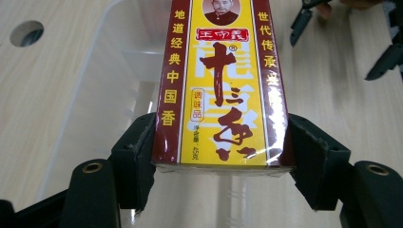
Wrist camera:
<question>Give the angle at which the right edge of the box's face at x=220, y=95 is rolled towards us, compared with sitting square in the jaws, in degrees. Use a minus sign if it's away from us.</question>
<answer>1</answer>
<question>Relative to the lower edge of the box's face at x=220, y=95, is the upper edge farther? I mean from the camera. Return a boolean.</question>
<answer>true</answer>
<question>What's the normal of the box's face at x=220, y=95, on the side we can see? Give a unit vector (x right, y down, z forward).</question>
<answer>x=-0.01, y=-0.37, z=-0.93</answer>
